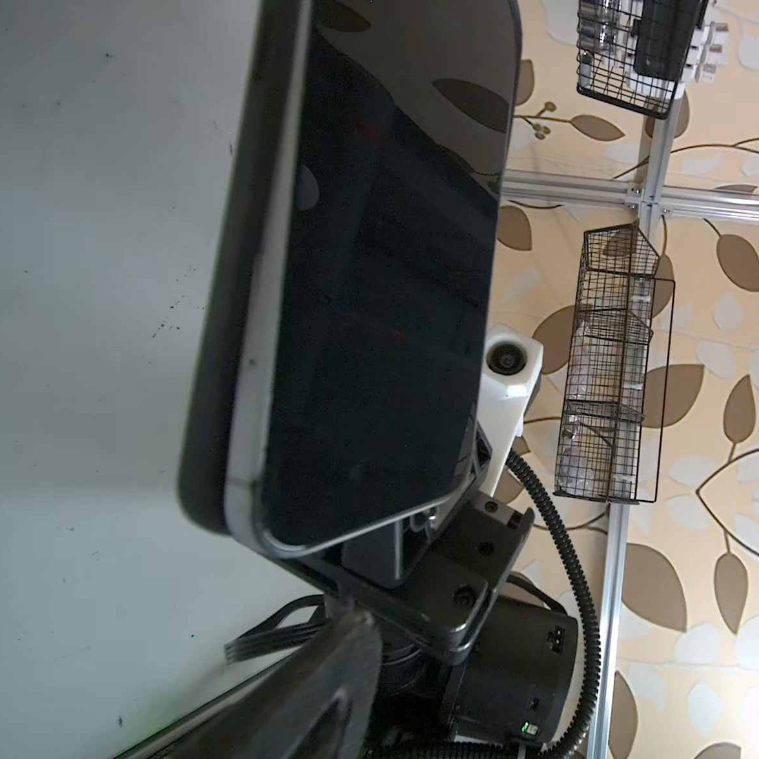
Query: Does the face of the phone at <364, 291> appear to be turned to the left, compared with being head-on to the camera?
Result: Nope
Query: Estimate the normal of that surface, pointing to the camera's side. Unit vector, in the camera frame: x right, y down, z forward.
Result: (0.74, 0.12, -0.66)
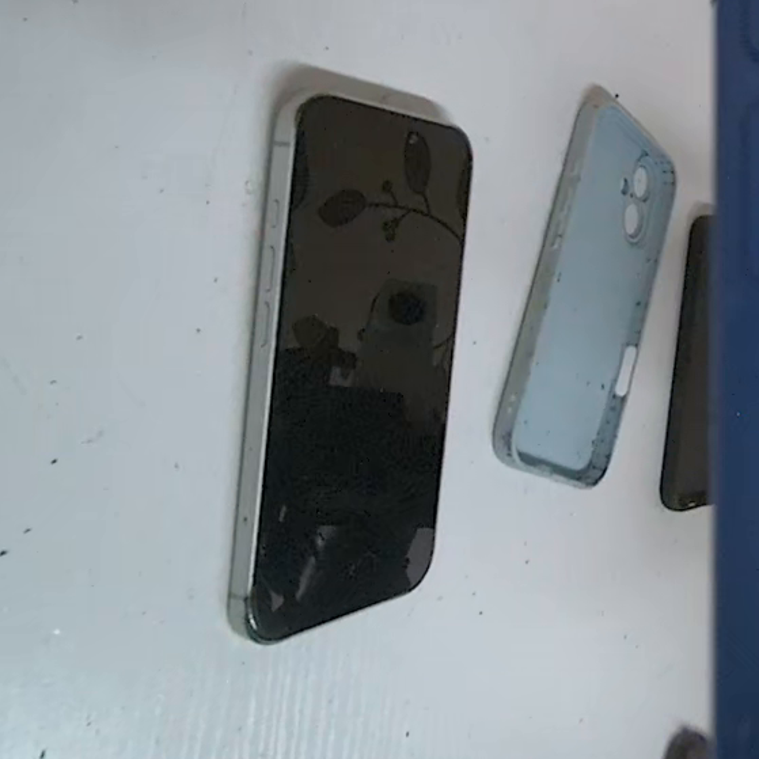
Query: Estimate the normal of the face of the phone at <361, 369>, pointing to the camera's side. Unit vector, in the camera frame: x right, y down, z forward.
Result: (0.69, 0.16, -0.71)
